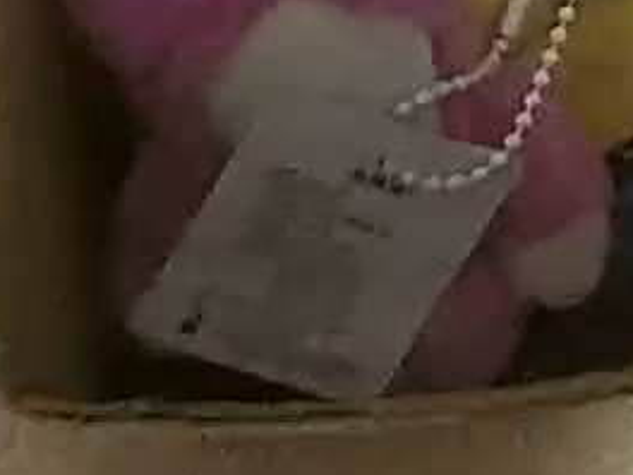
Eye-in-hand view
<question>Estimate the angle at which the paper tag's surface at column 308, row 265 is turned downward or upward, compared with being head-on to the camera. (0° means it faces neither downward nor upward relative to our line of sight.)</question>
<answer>30 degrees down</answer>
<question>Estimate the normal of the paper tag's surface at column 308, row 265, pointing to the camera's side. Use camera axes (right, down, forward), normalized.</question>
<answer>[0.04, 0.48, -0.87]</answer>
